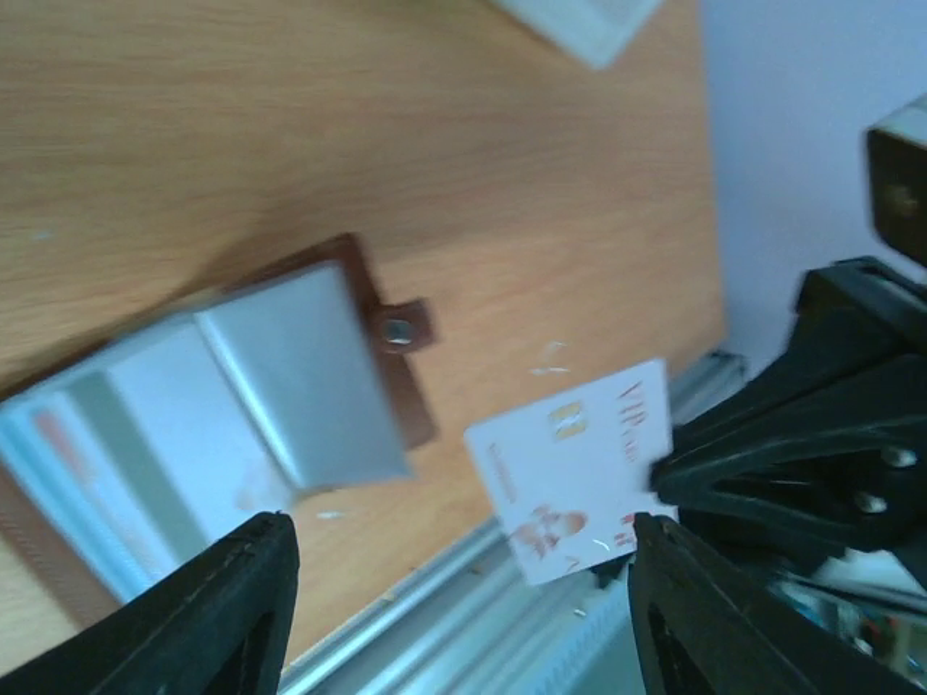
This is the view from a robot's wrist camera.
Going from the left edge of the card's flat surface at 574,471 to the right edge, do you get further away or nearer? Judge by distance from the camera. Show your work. Normal (right, down, forward): [0.20, 0.55, -0.81]
Result: further away
